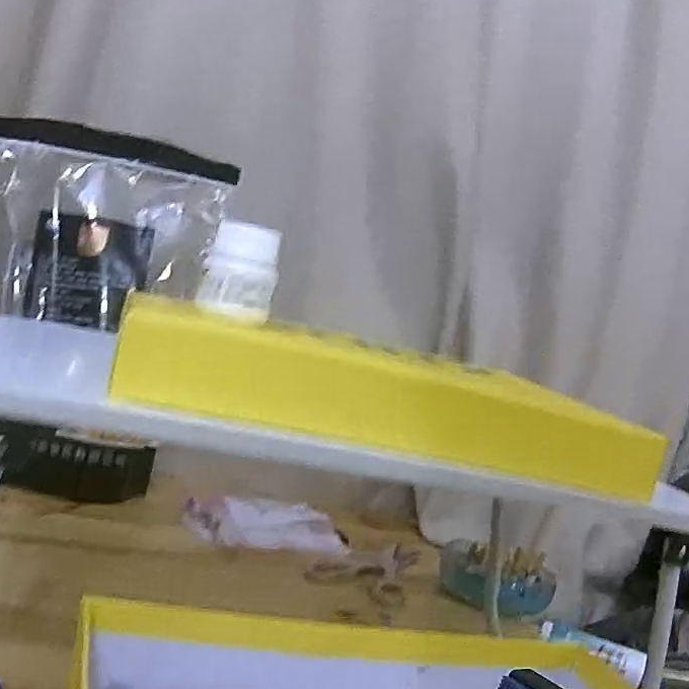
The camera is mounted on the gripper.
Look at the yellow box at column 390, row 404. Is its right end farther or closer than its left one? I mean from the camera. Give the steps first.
Ends: right column 661, row 469; left column 115, row 349
Axis, left to right (right, down, forward): x=0.93, y=0.21, z=0.30
Result: farther
